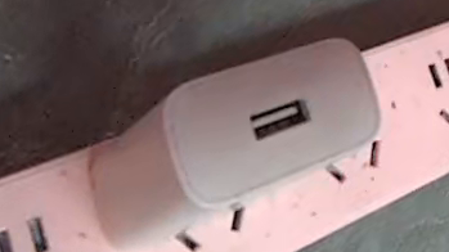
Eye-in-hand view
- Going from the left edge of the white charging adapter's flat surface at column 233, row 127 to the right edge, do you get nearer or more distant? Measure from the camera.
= More distant.
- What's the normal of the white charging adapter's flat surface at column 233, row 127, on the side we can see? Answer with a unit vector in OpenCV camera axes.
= [0.31, -0.19, -0.93]
